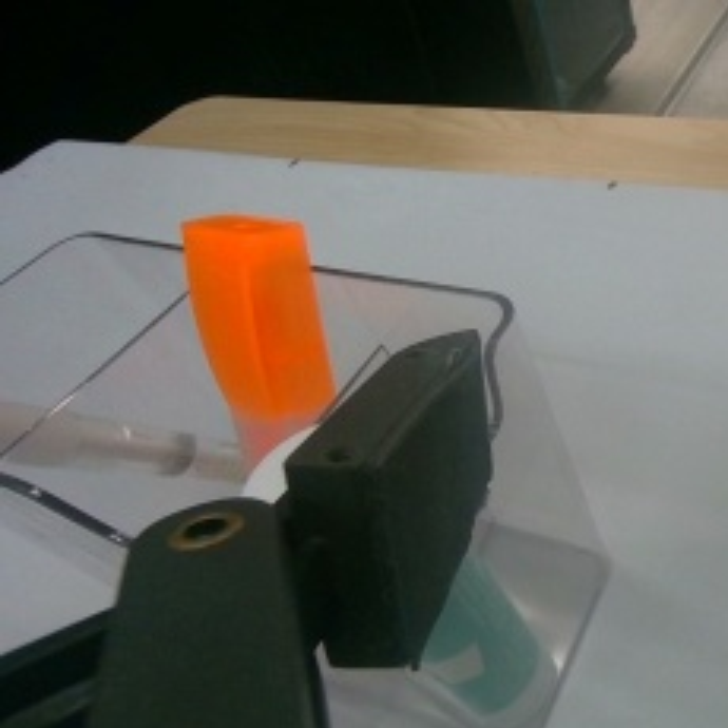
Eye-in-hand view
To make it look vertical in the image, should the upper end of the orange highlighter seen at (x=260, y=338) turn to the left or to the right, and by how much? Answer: Turn it to the right by 17 degrees
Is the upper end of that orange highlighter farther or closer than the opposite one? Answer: Closer
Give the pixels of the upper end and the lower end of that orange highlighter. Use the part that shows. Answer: (x=224, y=216) and (x=295, y=453)
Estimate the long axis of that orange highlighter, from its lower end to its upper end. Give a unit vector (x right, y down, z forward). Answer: x=-0.21, y=-0.93, z=-0.30
